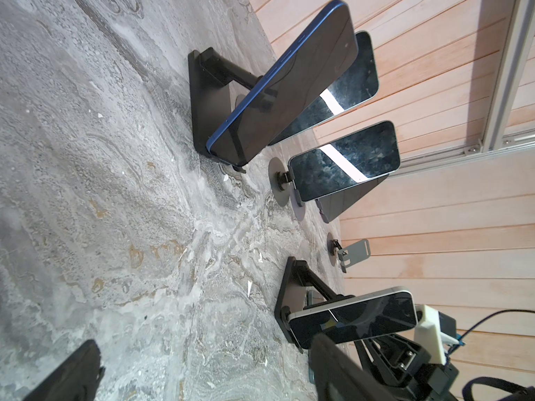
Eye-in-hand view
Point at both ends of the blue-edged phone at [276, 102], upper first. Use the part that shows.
[356, 18] and [219, 163]
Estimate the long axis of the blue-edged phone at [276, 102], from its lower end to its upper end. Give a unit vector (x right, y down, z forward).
(0.75, -0.59, -0.29)
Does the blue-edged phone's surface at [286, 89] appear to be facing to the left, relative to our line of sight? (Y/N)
N
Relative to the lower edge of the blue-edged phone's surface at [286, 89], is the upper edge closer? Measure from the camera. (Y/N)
Y
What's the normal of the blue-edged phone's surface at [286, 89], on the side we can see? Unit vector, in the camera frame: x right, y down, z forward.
(0.48, 0.80, -0.37)
